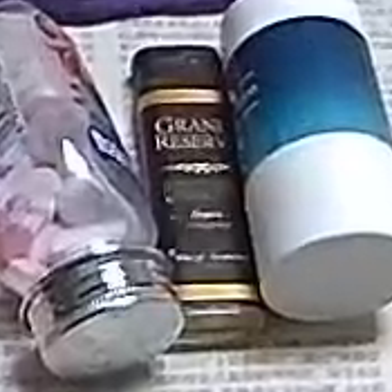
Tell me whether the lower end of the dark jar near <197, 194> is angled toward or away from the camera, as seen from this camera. toward
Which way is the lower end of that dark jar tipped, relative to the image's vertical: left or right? right
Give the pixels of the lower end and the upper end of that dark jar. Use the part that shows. <227, 347> and <164, 42>
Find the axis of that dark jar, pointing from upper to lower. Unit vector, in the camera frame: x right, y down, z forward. x=0.17, y=0.81, z=-0.56
